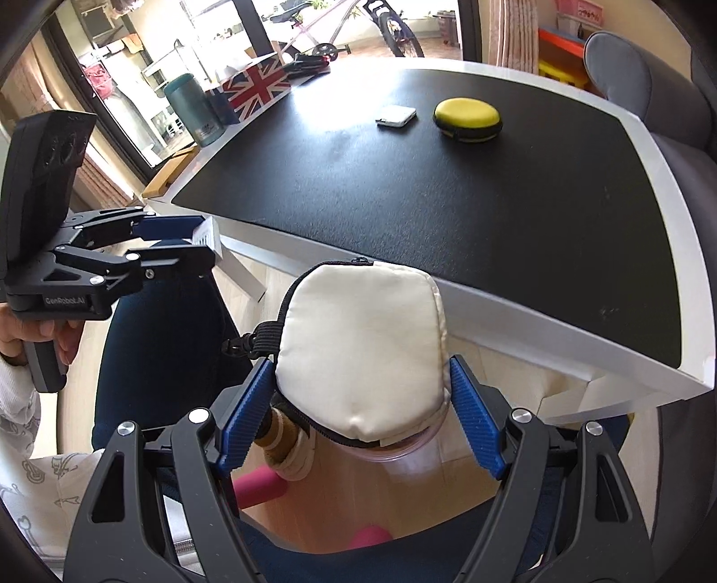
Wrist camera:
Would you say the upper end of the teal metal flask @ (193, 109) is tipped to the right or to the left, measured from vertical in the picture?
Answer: To the left
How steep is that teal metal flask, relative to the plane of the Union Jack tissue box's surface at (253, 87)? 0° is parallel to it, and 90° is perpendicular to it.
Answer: 1°
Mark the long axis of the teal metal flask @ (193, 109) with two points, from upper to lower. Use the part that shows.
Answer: (174, 78) and (214, 141)
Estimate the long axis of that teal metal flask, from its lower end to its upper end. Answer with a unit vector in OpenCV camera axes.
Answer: x=-0.23, y=-0.48, z=-0.84
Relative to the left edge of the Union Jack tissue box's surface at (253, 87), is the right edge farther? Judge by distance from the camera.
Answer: Yes
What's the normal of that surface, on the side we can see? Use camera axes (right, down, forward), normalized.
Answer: x=0.83, y=0.37, z=-0.41
